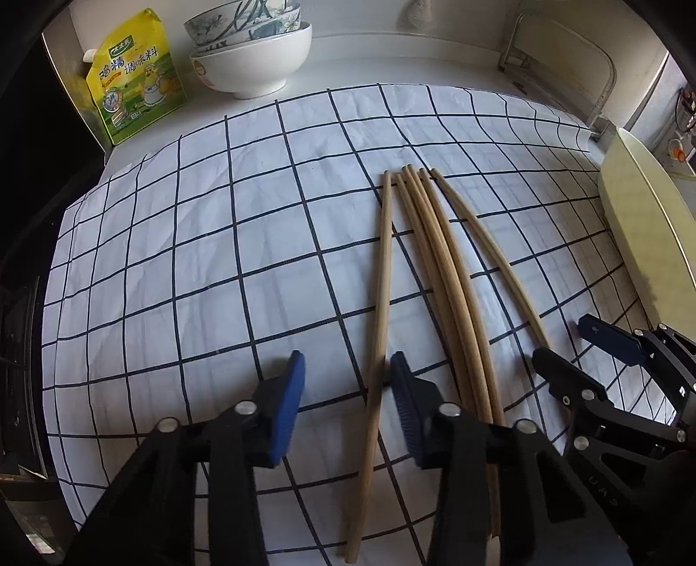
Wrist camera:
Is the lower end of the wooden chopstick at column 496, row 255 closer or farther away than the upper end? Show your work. Ends: lower column 548, row 349; upper column 431, row 169
Axis, upper to lower (right, down, forward): x=0.42, y=0.84, z=-0.35
Result: Closer
